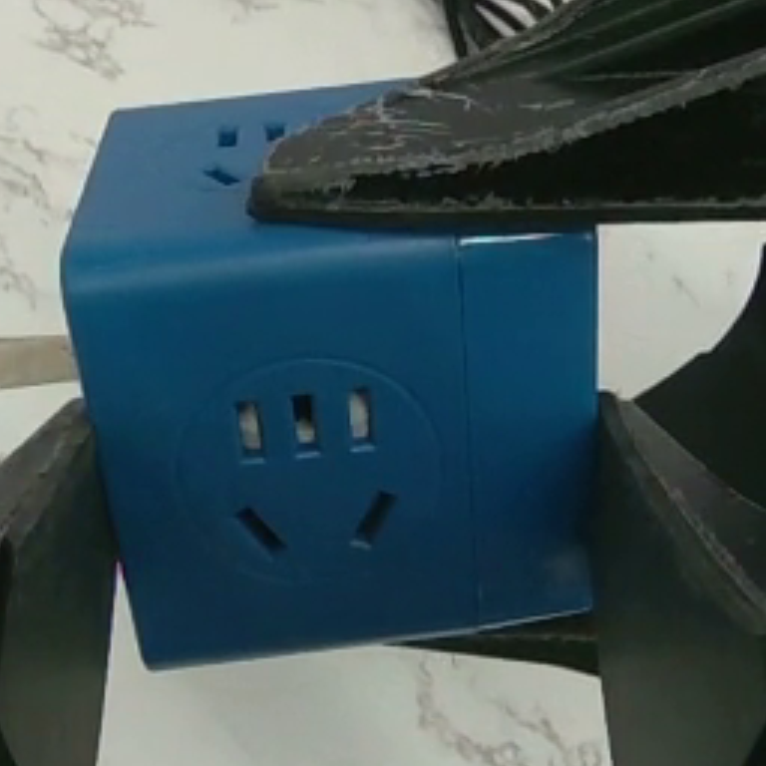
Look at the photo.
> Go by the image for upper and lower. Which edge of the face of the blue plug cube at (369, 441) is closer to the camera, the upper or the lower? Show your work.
Normal (right, down, forward): [0.09, 0.45, -0.89]
Result: upper
